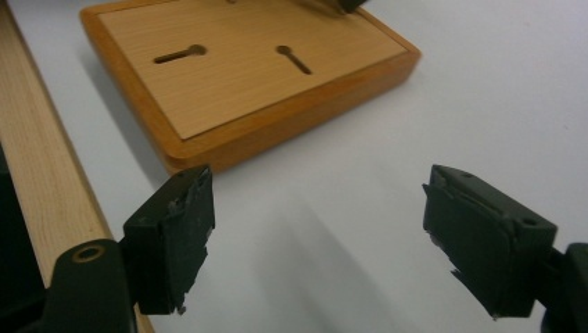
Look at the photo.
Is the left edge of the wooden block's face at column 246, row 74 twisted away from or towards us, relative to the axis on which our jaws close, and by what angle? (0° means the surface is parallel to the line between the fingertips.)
7 degrees towards.
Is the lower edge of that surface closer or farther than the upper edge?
Closer.
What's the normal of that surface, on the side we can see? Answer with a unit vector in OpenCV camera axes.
x=0.13, y=-0.54, z=-0.83
